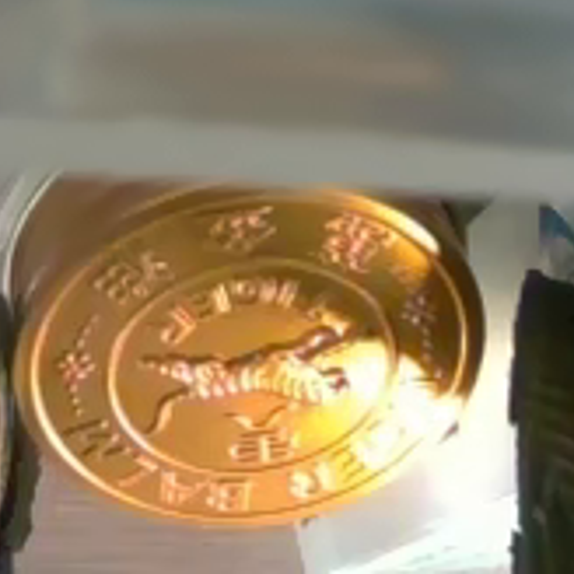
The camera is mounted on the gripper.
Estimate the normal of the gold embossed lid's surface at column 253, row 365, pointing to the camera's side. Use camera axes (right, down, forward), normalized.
[0.08, 0.51, -0.85]
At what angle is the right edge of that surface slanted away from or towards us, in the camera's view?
4° away from us
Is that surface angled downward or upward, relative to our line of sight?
Downward
